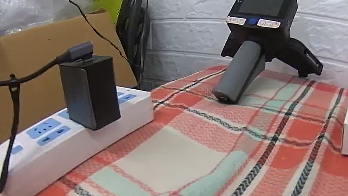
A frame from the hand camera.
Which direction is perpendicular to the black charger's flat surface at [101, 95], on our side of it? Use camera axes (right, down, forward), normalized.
(0.66, 0.19, -0.73)
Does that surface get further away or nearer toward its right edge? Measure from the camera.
further away
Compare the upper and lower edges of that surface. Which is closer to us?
upper
